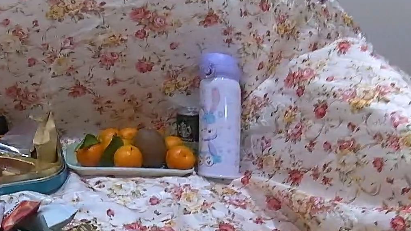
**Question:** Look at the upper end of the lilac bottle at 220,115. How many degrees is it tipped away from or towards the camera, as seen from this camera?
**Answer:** 8 degrees away from the camera.

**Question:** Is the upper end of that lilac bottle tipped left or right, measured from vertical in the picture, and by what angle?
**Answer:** 1 degree left.

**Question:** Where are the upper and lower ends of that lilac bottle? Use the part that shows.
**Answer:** 217,51 and 219,179

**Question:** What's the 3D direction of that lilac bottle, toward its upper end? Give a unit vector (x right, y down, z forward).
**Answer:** (0.02, -0.99, 0.13)

